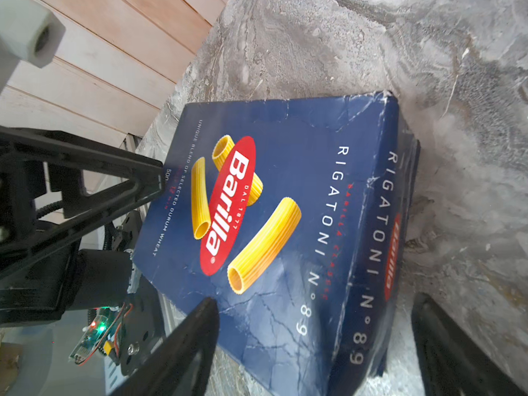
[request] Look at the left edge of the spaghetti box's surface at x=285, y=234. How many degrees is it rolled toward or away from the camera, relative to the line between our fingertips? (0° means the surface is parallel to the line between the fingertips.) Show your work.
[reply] Normal (right, down, forward): [-0.68, -0.21, -0.70]
Line between the fingertips: [0.98, 0.01, -0.18]
Result: 33 deg away.
